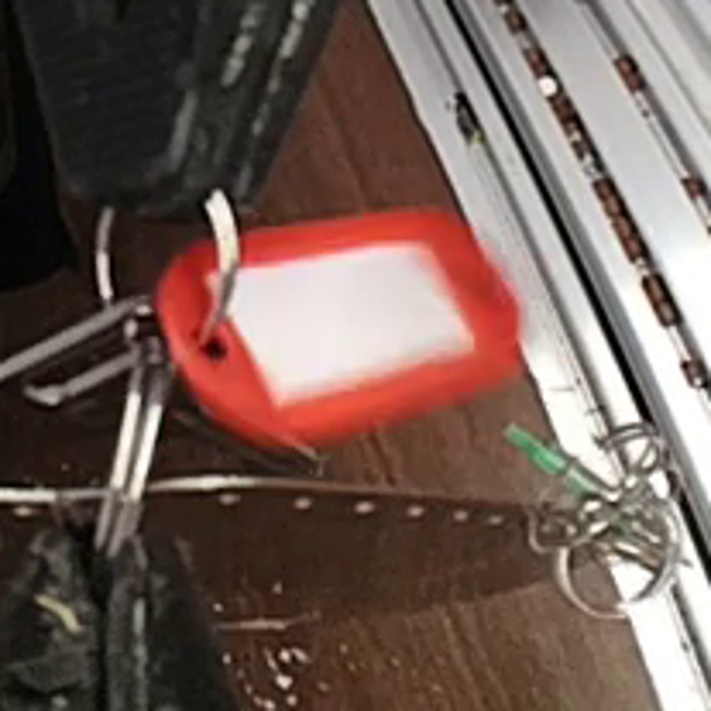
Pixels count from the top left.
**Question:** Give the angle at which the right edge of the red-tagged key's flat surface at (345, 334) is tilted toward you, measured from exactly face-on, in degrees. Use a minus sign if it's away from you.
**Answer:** -13

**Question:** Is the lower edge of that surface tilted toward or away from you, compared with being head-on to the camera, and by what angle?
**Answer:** 4° away.

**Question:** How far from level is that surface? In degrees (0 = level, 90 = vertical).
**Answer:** 36°.

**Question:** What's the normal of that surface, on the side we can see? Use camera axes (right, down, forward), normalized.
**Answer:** x=0.24, y=0.09, z=-0.97

